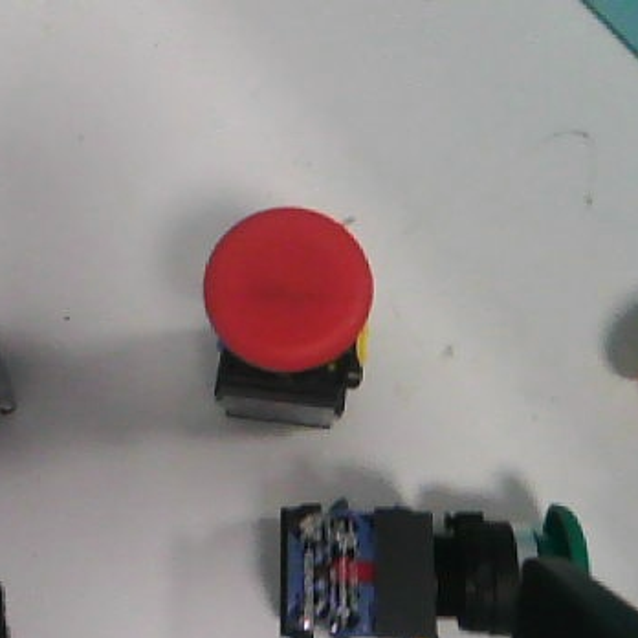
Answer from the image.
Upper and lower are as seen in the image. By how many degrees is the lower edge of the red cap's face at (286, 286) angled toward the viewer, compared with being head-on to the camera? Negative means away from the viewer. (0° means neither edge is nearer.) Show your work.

Normal (right, down, forward): x=0.05, y=-0.31, z=-0.95
Result: 20

